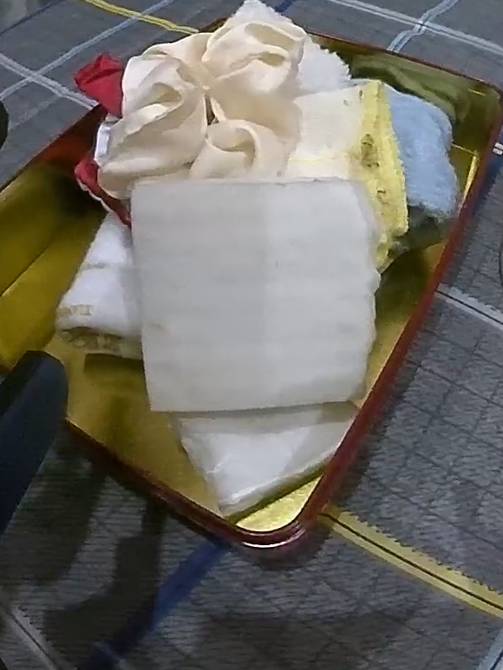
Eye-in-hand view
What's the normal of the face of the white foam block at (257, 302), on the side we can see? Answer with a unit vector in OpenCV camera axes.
x=0.01, y=0.31, z=-0.95
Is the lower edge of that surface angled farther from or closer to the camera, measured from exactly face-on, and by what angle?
farther from the camera by 14 deg
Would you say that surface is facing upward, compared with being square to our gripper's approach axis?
yes
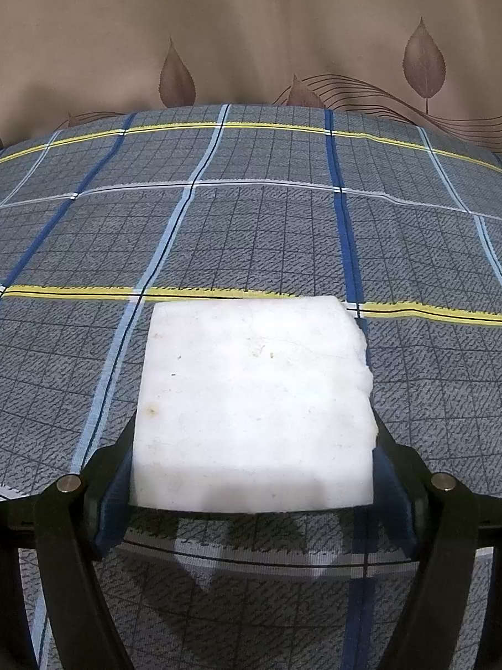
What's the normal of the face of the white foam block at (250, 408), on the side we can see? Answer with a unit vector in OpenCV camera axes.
x=-0.04, y=-0.52, z=-0.85
